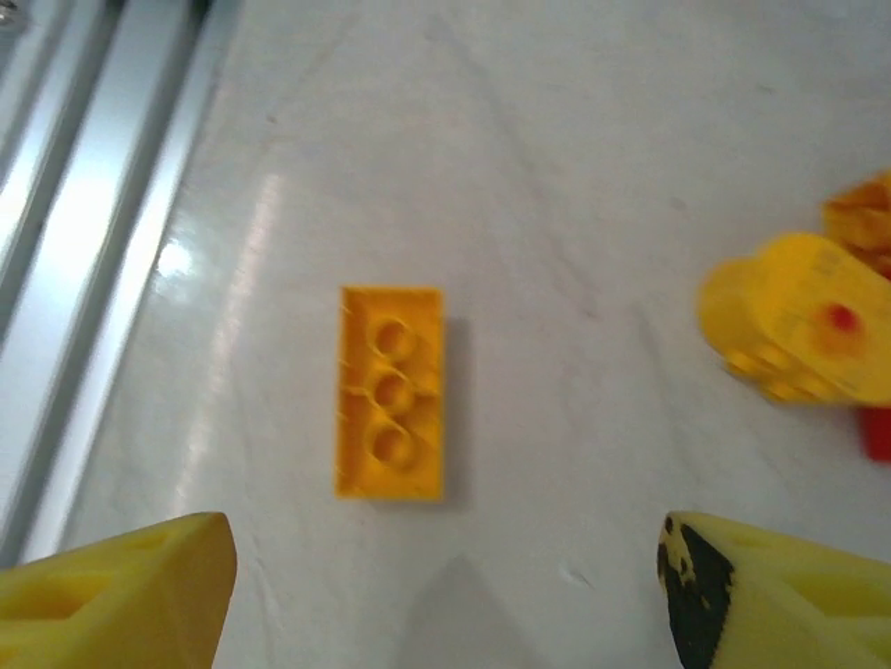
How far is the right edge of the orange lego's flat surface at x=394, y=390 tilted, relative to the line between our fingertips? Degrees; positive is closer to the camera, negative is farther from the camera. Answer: -3
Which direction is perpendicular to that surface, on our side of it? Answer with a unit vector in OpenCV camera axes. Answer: [0.04, -0.12, -0.99]
